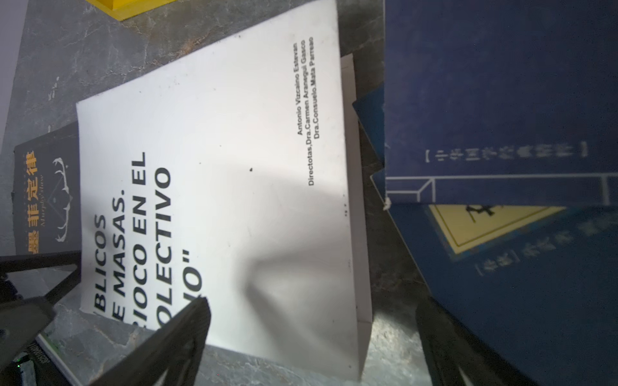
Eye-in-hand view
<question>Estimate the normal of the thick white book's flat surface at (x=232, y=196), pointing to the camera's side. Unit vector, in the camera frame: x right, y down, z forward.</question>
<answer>(-0.40, 0.00, -0.92)</answer>
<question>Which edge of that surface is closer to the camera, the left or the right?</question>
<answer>right</answer>
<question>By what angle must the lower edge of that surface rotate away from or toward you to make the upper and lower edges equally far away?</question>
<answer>0°</answer>
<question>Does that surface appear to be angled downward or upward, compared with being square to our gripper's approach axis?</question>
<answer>up</answer>
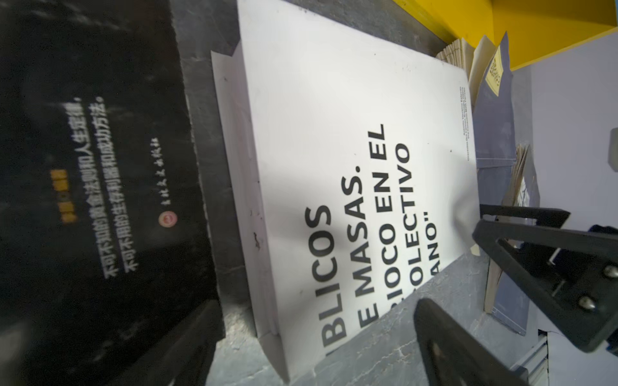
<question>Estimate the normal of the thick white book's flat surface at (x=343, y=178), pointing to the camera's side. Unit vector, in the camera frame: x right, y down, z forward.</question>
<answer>(0.54, 0.00, -0.84)</answer>
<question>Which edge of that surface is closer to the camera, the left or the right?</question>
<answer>left</answer>
